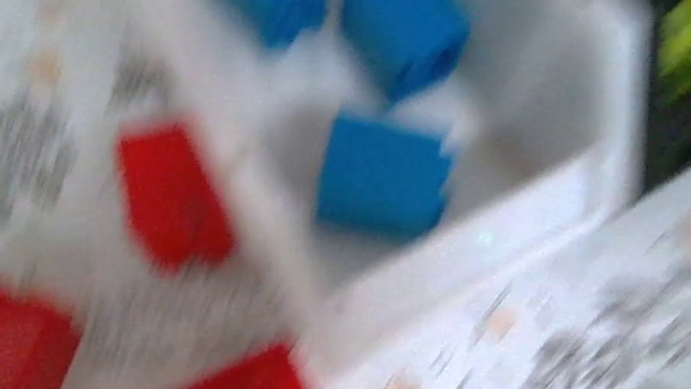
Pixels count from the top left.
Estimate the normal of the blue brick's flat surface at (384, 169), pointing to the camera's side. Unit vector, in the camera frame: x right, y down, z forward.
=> x=0.09, y=-0.33, z=-0.94
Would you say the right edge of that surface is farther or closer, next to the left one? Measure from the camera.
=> Farther.
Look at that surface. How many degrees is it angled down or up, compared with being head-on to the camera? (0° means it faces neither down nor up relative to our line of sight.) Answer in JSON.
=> {"direction": "up", "degrees": 22}
